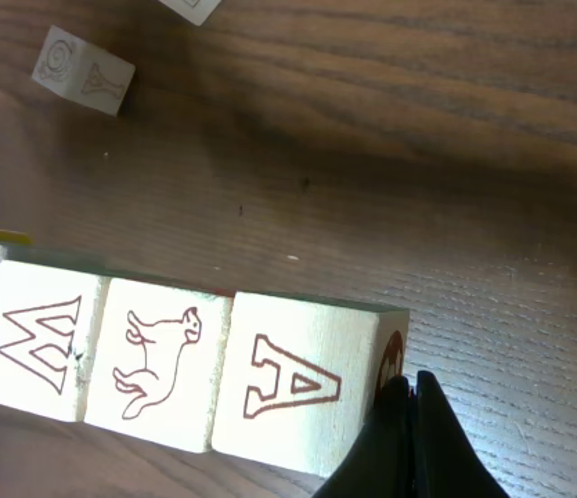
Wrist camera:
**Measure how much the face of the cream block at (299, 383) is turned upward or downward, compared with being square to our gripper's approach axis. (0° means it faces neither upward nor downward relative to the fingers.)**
30 degrees up.

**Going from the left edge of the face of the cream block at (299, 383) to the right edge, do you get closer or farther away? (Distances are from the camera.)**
Closer.

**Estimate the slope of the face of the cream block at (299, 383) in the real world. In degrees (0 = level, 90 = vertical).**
6 degrees.

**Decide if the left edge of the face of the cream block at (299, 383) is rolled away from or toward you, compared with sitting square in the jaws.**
Away.

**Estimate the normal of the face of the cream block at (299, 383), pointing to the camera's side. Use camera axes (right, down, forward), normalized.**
[-0.47, -0.09, -0.88]

